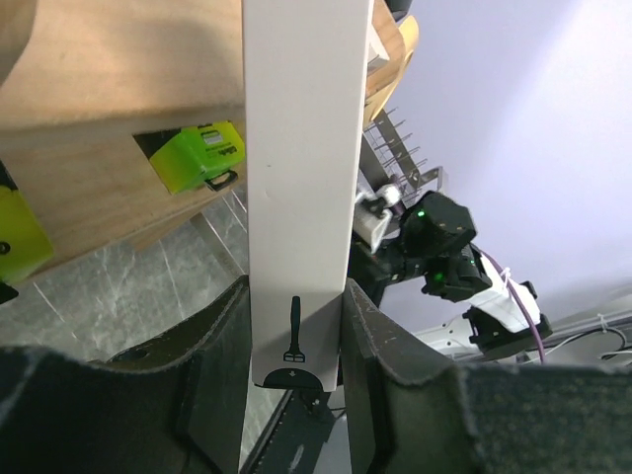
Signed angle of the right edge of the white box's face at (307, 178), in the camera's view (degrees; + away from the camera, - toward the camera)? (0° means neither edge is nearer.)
-1
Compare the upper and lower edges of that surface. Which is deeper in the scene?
The lower edge.
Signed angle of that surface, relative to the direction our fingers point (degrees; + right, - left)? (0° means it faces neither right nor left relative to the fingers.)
0
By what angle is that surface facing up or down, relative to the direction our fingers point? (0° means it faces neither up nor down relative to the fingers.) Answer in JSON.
{"direction": "up", "degrees": 27}
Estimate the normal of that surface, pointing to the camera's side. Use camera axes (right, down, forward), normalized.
x=0.00, y=0.40, z=-0.92
